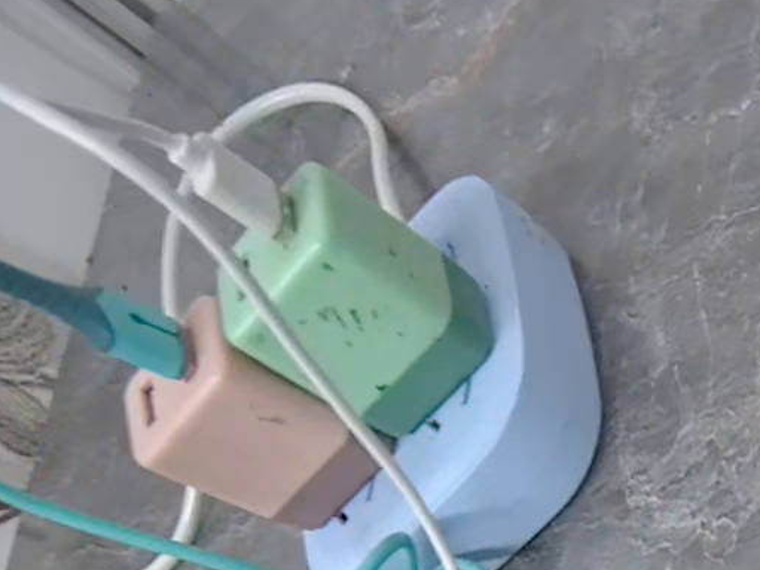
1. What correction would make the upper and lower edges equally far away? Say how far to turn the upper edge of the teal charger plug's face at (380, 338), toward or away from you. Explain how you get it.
Normal (right, down, forward): (0.05, 0.62, -0.79)
Result: Turn it away from me by 40 degrees.
